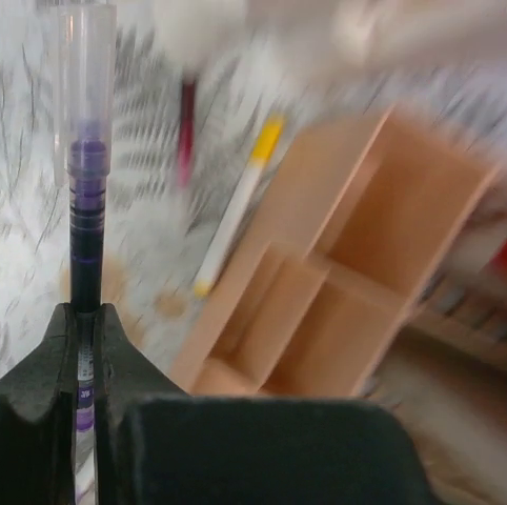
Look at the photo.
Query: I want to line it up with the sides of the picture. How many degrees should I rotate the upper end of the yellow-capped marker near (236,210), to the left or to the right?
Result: Turn it to the left by 24 degrees.
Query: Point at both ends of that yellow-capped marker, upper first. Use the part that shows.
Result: (278,115) and (197,297)
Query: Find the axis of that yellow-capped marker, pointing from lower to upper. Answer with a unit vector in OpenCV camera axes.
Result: x=0.40, y=-0.92, z=-0.01
